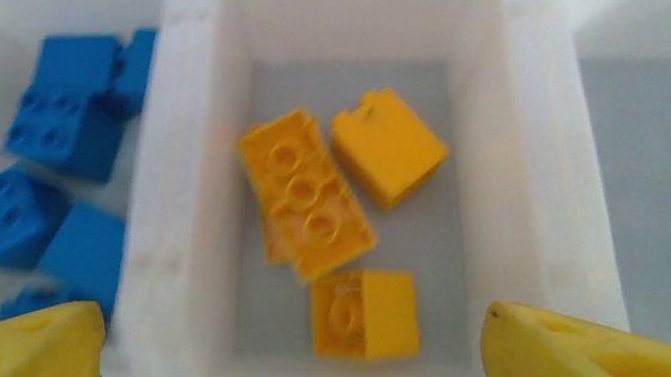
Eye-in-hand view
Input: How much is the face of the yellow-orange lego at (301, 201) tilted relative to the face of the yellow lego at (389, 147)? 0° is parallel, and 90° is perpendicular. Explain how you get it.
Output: Normal (right, down, forward): x=-0.01, y=-0.27, z=-0.96
Other normal: x=0.03, y=-0.27, z=-0.96
Result: 2°
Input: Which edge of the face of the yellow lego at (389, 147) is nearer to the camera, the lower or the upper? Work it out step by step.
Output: Normal (right, down, forward): x=0.03, y=-0.27, z=-0.96
Result: Lower
